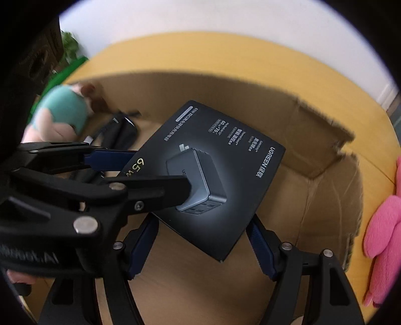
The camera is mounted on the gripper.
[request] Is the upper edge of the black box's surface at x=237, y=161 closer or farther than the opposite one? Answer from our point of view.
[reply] farther
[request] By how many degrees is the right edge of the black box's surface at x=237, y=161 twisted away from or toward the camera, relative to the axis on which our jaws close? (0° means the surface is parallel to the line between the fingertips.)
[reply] 3 degrees toward the camera
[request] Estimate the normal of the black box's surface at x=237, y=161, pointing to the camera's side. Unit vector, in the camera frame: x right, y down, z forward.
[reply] [-0.05, -0.44, -0.90]
